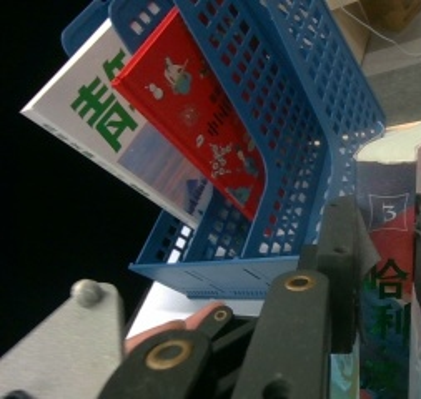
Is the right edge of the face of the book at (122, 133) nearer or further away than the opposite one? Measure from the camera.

Further away.

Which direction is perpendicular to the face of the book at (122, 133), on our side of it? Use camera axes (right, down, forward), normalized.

[0.61, -0.05, -0.79]

